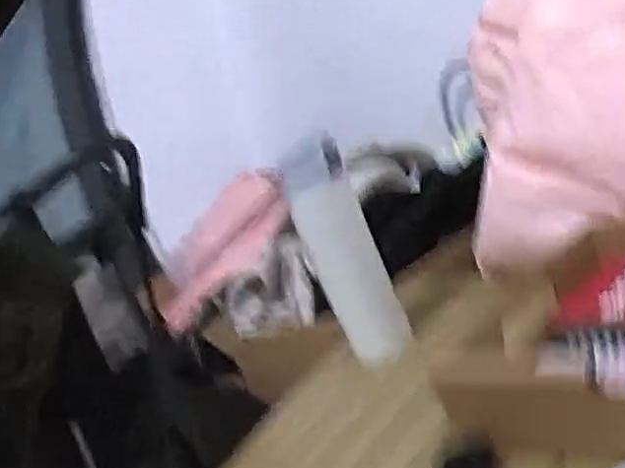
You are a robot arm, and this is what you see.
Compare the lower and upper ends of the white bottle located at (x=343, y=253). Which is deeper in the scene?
The lower end
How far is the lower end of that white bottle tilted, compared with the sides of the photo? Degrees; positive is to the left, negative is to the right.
-22
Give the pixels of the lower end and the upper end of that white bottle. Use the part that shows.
(x=391, y=361) and (x=303, y=143)
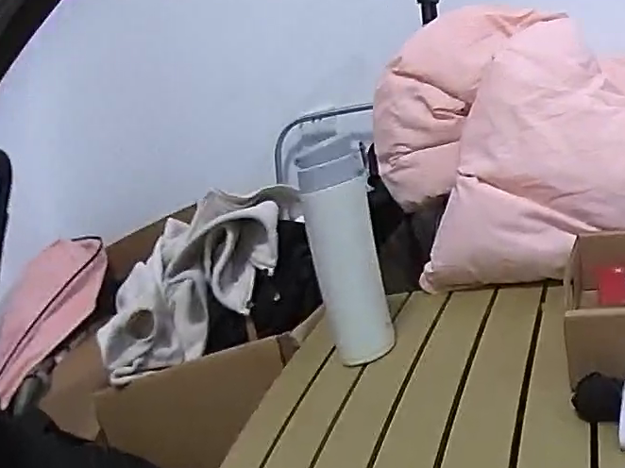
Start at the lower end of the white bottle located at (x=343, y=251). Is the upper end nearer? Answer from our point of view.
Yes
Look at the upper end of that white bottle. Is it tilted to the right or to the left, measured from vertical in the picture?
To the left
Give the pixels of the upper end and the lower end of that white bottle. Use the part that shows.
(x=326, y=140) and (x=369, y=362)
